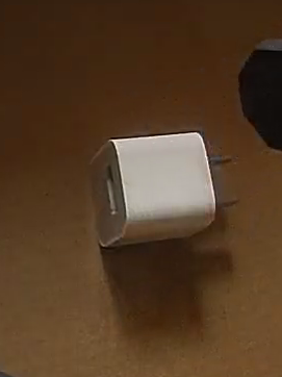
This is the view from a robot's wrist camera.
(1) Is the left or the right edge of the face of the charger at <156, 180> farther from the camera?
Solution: right
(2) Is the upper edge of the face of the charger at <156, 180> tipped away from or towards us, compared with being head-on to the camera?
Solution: away
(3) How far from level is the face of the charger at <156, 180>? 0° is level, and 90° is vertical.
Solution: 6°
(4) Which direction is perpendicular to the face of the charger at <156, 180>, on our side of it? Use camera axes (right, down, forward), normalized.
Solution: x=0.35, y=-0.24, z=-0.91
